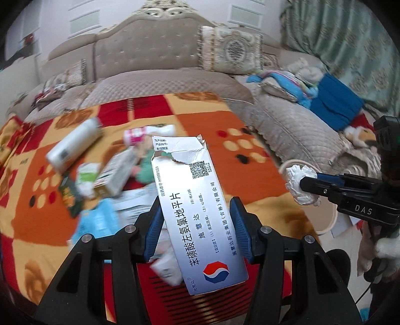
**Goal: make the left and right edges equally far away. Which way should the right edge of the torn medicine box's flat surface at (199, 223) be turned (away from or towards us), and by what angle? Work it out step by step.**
Normal (right, down, forward): (0.10, -0.33, -0.94)
Result: turn it 6° towards us

